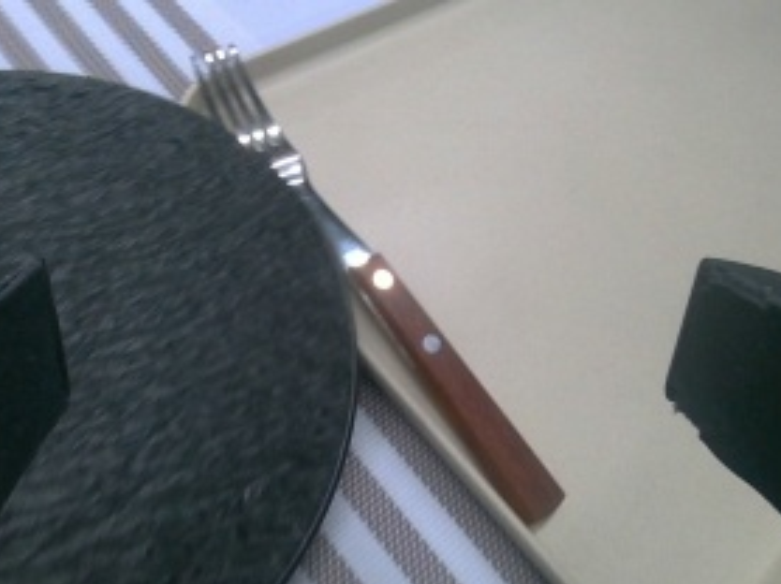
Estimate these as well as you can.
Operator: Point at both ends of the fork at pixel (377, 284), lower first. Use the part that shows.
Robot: (548, 513) and (201, 52)
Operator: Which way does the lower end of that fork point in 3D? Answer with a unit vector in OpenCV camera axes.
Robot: [0.56, 0.74, -0.37]
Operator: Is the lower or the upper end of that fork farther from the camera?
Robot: The upper end
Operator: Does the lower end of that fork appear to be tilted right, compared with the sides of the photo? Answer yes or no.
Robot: Yes
